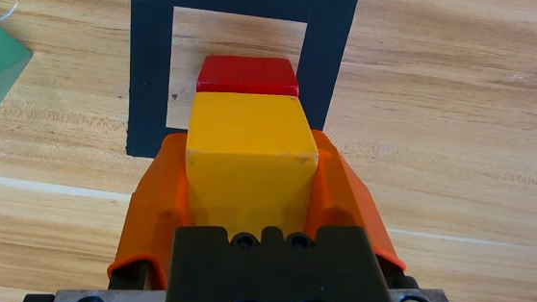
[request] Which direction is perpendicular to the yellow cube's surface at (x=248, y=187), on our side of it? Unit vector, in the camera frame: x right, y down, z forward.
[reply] [0.09, 0.54, -0.84]
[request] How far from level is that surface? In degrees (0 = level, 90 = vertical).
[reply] 4°
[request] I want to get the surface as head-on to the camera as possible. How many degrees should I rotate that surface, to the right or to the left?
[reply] turn it left by 3°
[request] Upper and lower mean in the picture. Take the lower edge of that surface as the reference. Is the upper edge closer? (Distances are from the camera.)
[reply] yes
